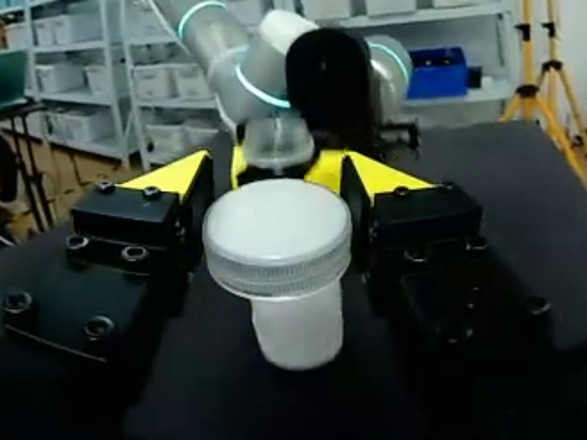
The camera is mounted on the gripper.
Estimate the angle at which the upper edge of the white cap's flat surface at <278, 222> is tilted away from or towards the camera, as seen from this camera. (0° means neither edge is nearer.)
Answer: Away from the camera by 44°
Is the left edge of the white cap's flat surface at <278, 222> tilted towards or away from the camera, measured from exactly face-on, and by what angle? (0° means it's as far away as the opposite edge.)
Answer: Away from the camera by 4°
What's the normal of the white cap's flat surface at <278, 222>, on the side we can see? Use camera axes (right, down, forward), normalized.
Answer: x=-0.03, y=-0.70, z=-0.71
